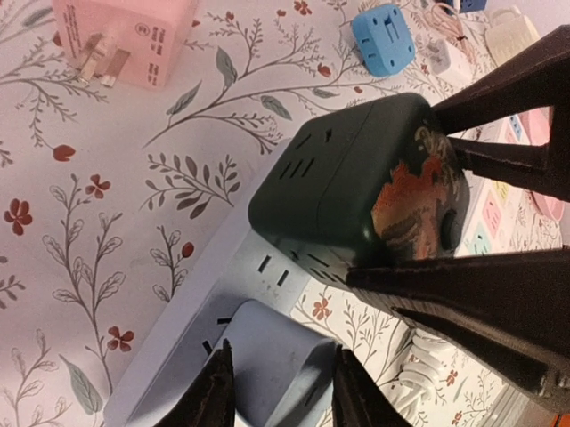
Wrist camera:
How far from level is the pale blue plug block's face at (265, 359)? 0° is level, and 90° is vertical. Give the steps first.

Normal (right, down, forward): [-0.55, -0.60, -0.58]
Up: [0.44, -0.12, -0.89]
Result: 70°

